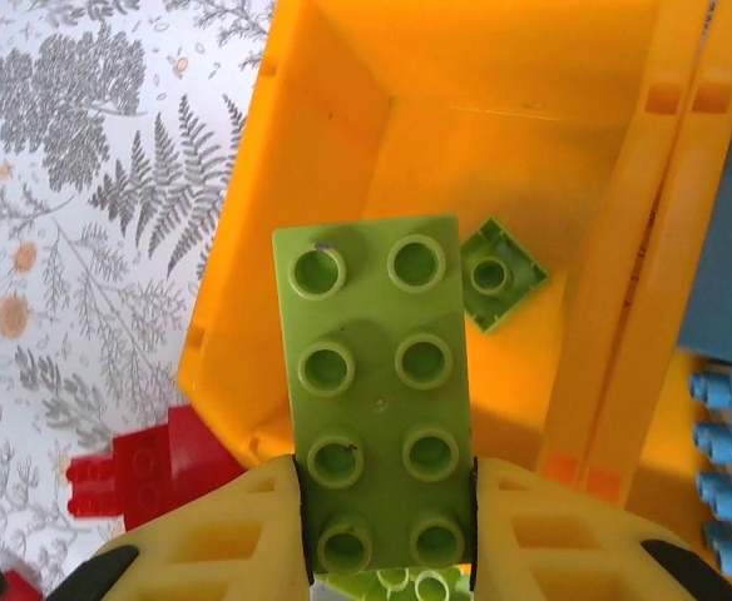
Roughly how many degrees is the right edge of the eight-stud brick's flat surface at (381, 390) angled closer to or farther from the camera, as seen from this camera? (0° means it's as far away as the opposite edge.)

2° closer to the camera

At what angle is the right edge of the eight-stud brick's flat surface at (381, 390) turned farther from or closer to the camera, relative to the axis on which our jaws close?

2° closer to the camera

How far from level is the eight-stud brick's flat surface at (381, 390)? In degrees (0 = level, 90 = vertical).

23°

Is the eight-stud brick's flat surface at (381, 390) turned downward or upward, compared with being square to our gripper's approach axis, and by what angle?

21° upward

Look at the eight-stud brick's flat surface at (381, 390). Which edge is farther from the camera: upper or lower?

the lower edge

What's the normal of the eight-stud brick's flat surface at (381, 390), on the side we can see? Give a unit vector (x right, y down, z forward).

(-0.07, 0.07, -1.00)

